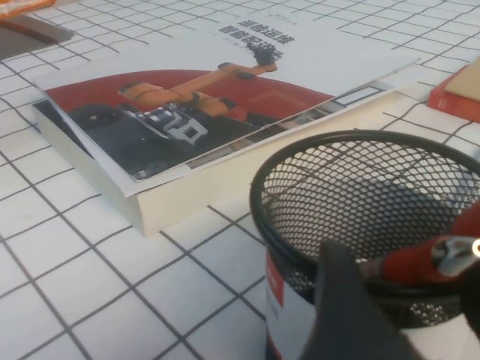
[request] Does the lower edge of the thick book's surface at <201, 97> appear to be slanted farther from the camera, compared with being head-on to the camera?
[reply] No.
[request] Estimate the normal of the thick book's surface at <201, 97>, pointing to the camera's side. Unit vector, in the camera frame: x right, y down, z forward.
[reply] (-0.04, -0.80, -0.60)
